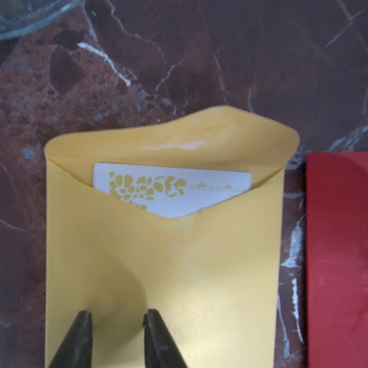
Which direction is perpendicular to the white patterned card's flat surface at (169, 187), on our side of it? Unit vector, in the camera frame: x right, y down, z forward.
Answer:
[0.38, 0.01, -0.92]
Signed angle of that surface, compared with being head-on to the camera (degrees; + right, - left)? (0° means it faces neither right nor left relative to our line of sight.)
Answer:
19
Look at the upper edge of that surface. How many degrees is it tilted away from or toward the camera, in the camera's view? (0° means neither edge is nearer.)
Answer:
toward by 1 degree
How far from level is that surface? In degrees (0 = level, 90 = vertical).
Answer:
2 degrees
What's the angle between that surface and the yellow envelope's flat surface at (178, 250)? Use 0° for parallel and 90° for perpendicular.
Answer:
1 degree
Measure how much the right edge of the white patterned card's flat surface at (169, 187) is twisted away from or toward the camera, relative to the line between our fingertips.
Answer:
away by 6 degrees
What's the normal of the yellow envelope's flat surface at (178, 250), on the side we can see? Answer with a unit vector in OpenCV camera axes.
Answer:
[0.39, 0.01, -0.92]
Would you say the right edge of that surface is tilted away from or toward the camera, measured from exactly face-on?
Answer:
away
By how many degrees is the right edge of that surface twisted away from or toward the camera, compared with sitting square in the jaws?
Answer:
away by 7 degrees
